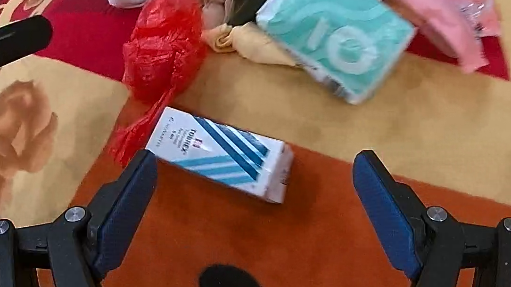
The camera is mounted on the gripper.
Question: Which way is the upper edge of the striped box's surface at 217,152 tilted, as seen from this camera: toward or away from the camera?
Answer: Away

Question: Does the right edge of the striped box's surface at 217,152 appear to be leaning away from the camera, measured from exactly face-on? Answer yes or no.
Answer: No

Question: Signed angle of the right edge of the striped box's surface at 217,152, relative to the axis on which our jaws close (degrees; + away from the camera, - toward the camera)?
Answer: -13

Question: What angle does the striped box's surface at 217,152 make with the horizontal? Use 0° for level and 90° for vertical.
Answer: 4°

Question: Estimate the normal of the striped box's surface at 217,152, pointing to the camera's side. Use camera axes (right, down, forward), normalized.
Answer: [-0.21, -0.27, -0.94]

